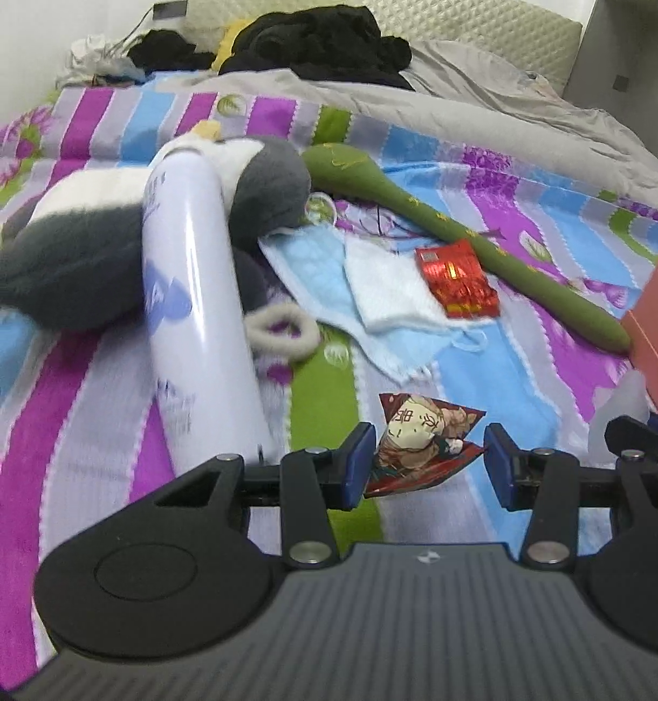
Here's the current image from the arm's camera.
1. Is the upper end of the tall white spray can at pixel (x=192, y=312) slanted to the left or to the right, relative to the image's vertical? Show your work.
Ends: upper (x=182, y=151); lower (x=226, y=469)
Result: left
